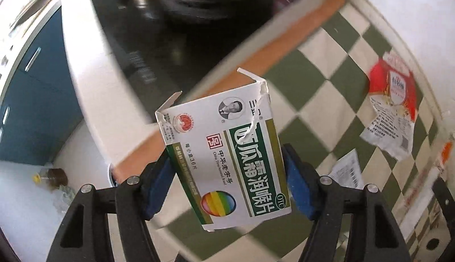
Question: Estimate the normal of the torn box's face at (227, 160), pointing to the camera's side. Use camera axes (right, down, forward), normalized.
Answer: (-0.05, 0.16, -0.99)

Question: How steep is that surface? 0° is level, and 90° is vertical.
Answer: 13°

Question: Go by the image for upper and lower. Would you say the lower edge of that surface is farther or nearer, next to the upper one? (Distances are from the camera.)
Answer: farther

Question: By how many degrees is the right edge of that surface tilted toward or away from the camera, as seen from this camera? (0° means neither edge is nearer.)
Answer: 3° toward

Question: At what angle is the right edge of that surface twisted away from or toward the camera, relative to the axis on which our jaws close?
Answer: 4° toward

